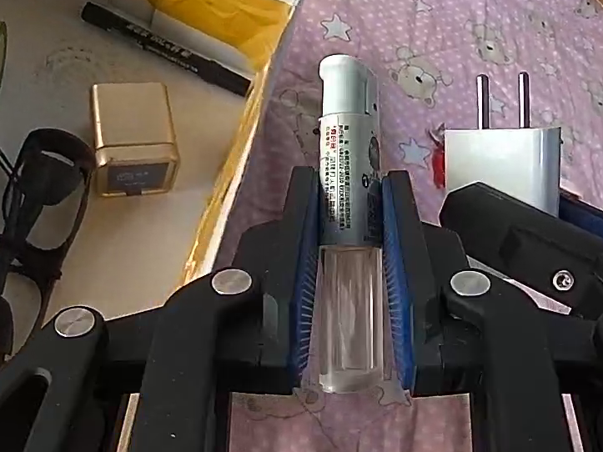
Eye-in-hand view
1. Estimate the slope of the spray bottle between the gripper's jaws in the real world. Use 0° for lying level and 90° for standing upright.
16 deg
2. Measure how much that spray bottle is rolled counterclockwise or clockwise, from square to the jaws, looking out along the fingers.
0 deg
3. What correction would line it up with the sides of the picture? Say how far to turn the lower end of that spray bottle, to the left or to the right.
0 deg
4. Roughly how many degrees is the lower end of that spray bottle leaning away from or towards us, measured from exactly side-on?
Towards us by 5 deg
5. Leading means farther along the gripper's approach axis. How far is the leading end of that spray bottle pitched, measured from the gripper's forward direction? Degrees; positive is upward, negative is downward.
50
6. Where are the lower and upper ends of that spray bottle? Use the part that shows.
<349, 392> and <351, 55>
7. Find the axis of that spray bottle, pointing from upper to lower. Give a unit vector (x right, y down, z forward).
(-0.03, 1.00, -0.08)
